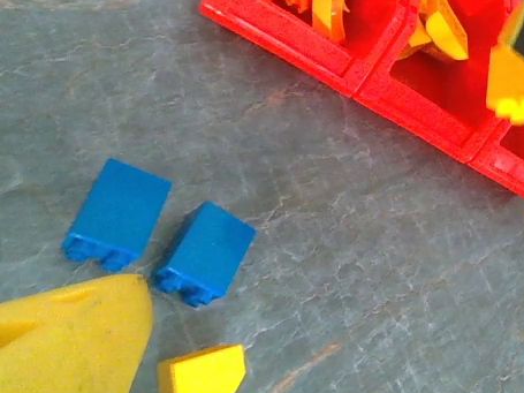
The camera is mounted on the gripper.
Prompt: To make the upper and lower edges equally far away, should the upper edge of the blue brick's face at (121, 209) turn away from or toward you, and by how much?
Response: turn it 14° toward me

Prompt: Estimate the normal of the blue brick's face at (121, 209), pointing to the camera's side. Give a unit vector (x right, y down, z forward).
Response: (0.41, -0.26, -0.87)

